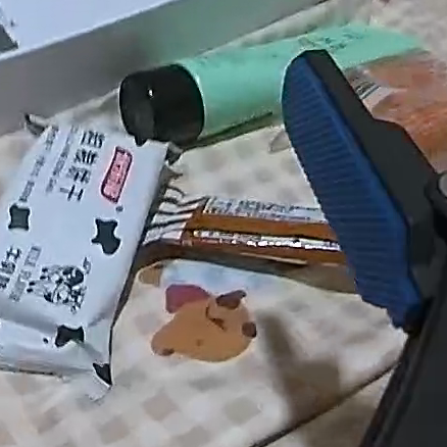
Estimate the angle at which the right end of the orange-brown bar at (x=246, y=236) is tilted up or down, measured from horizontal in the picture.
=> Down by 7 deg.
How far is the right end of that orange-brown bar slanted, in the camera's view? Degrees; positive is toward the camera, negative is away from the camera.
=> 6
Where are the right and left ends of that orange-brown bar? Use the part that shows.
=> (x=347, y=245) and (x=145, y=221)
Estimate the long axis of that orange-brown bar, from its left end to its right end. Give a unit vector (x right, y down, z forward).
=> x=0.98, y=0.16, z=-0.14
